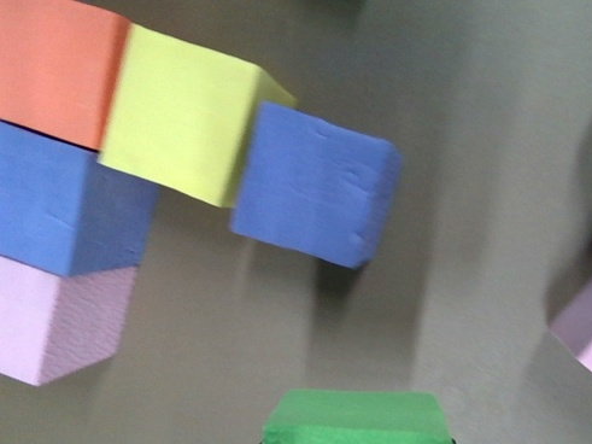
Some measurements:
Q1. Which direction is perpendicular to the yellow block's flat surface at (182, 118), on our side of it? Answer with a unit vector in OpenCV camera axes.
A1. x=-0.26, y=0.02, z=-0.96

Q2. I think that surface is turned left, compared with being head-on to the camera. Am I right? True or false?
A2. true

